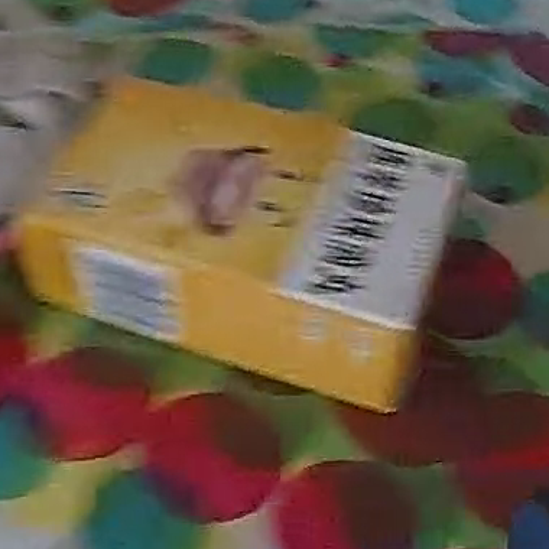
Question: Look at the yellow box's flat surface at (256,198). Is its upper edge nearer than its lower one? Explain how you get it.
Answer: Normal (right, down, forward): [0.00, -0.63, -0.78]
Result: No.

